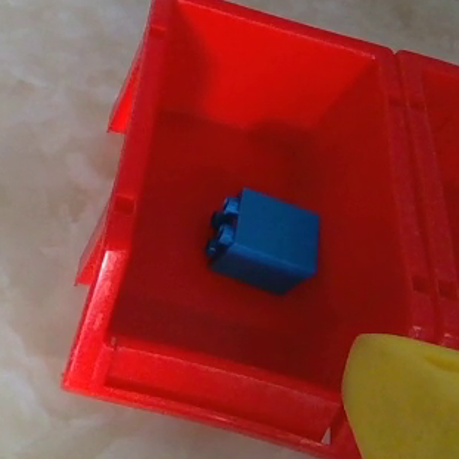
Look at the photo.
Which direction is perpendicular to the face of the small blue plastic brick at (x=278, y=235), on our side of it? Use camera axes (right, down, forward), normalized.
(0.38, -0.37, -0.85)
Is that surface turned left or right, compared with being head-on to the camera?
Right.
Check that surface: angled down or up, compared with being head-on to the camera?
Up.
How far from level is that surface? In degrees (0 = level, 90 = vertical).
4 degrees.
